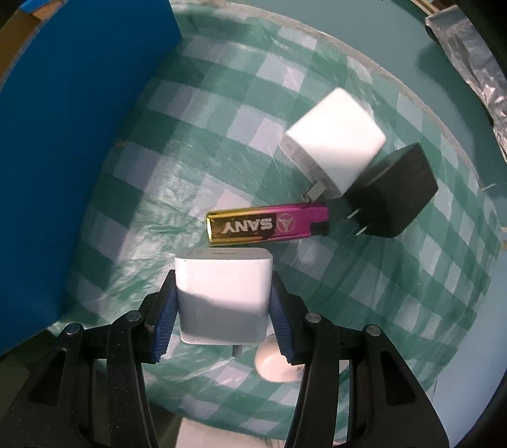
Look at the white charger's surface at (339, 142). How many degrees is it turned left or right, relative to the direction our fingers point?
Left by 5°.
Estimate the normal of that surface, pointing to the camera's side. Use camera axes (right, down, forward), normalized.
x=0.05, y=0.04, z=-1.00
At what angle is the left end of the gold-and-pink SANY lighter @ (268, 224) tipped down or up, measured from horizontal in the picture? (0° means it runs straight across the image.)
Down by 6°.
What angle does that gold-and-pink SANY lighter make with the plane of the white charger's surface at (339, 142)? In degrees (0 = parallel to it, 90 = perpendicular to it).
1°.
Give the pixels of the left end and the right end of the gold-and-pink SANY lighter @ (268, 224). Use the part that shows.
(207, 230) and (329, 217)
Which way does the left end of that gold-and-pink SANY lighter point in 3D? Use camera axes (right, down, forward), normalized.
x=-0.99, y=0.11, z=-0.04
